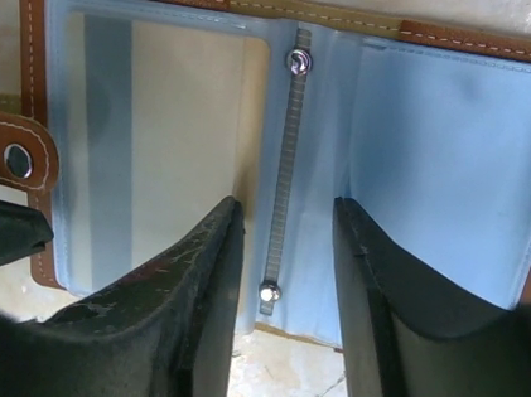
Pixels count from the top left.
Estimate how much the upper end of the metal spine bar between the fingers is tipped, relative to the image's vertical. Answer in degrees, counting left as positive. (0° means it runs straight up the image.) -8
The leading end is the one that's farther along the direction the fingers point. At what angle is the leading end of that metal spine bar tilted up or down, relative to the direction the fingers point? 62° up
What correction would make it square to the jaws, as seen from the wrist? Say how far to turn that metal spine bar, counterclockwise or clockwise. Turn it 8° counterclockwise
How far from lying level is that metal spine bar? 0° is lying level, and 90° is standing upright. 0°
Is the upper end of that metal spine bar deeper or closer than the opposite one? Closer
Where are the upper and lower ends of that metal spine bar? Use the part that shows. <304, 29> and <266, 316>
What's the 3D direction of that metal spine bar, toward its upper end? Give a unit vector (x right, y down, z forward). (0.10, -0.87, -0.48)
